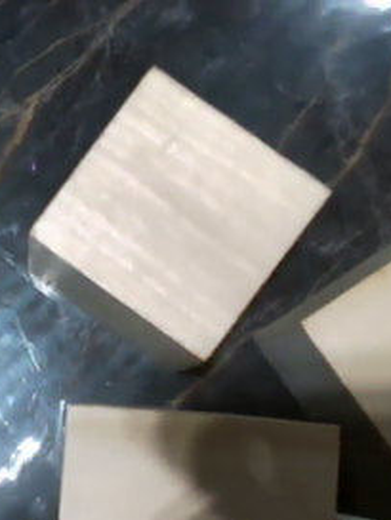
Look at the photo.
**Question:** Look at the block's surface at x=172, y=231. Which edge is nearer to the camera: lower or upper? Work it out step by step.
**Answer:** Normal (right, down, forward): (0.16, -0.16, -0.97)
Result: Lower.

